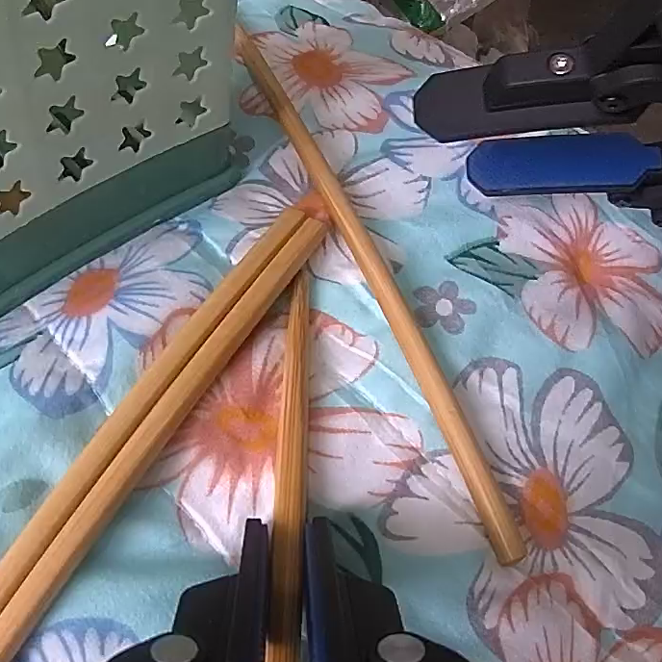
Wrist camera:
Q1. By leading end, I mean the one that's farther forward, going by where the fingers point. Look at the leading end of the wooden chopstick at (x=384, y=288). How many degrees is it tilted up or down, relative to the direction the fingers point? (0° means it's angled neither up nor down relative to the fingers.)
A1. Up by 49°

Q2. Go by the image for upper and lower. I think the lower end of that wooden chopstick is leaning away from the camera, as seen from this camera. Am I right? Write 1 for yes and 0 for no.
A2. 0

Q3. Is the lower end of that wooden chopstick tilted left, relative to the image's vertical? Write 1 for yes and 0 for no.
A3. 0

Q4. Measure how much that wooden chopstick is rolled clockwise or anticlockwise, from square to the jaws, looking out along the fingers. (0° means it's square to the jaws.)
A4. Anticlockwise by 25°

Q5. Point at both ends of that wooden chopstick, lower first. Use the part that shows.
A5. (x=515, y=564) and (x=232, y=26)

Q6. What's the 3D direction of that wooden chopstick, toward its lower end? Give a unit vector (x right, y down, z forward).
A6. x=0.36, y=0.81, z=-0.46

